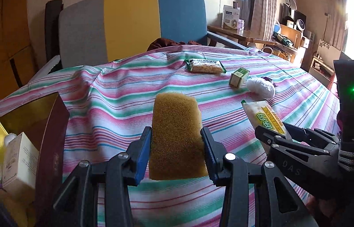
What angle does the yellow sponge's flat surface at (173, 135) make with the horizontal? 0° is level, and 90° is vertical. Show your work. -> Normal (right, down, forward): (-0.02, -0.39, -0.92)
Up: (0.03, -0.74, -0.68)
Result: 25°
